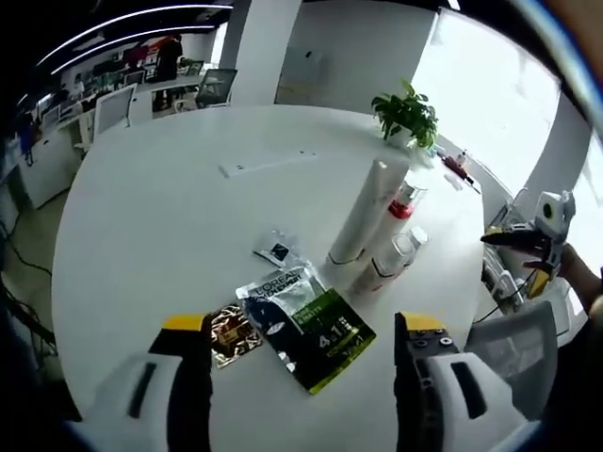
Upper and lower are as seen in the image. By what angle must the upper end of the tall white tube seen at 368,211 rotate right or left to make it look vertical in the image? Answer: turn it left by 29°
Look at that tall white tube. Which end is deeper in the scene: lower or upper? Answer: lower
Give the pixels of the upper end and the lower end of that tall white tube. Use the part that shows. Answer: 397,156 and 337,265
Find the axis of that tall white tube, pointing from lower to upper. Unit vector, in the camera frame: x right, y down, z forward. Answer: x=0.23, y=-0.72, z=-0.66
